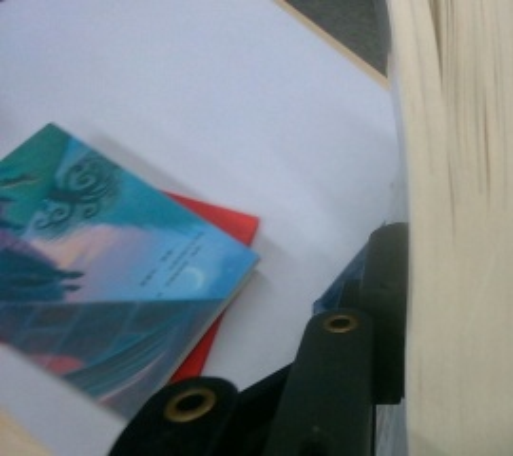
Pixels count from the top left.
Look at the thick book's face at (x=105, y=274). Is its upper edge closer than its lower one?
No

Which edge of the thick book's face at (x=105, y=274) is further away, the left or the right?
The left edge

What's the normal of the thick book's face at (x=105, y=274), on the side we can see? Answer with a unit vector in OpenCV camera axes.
x=-0.13, y=-0.30, z=-0.94

